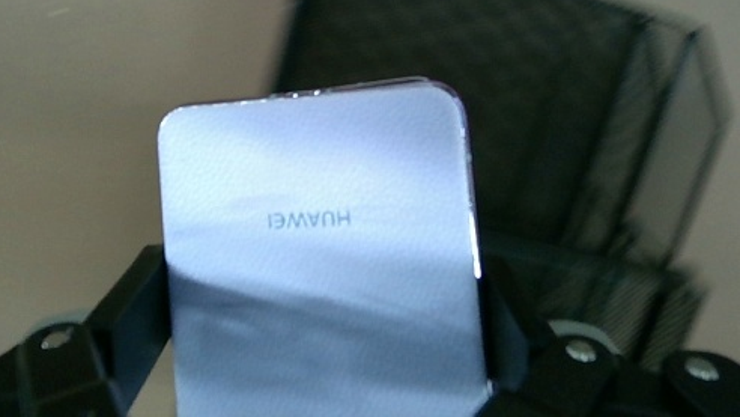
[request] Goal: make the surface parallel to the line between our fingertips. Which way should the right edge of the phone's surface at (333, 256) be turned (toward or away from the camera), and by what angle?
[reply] Turn it away from the camera by 2°
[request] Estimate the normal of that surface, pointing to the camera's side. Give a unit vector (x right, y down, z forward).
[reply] x=-0.04, y=0.07, z=-1.00
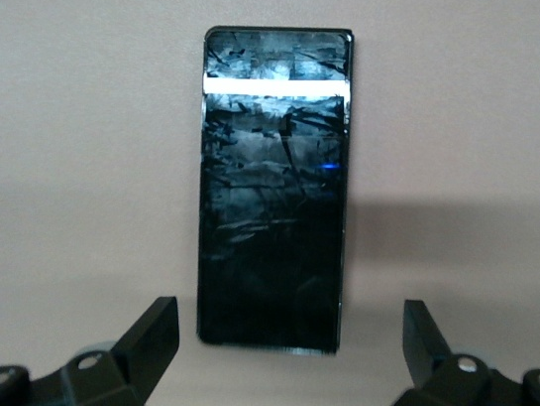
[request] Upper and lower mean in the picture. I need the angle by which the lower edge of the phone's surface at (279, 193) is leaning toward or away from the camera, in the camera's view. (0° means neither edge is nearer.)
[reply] Away from the camera by 7°
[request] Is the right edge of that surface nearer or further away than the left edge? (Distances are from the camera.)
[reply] Nearer
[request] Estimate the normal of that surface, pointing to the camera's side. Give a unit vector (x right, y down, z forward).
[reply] x=-0.17, y=0.15, z=-0.97
